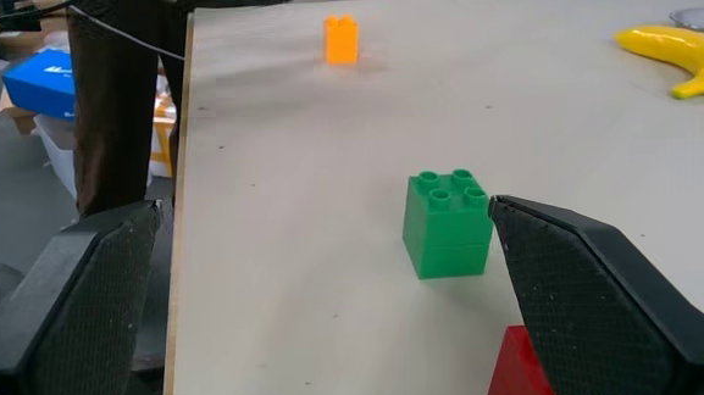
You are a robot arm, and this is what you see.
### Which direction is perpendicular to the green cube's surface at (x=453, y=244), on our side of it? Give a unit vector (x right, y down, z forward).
x=0.12, y=0.51, z=-0.85

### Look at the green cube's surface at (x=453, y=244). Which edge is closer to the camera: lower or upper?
Upper

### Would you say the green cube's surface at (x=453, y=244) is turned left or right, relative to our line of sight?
Right

